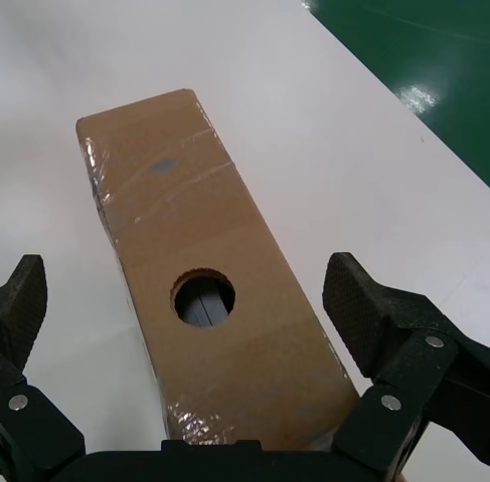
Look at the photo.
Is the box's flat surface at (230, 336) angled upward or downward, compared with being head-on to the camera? Up.
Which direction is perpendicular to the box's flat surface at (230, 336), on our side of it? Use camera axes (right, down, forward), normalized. [0.10, -0.44, -0.89]
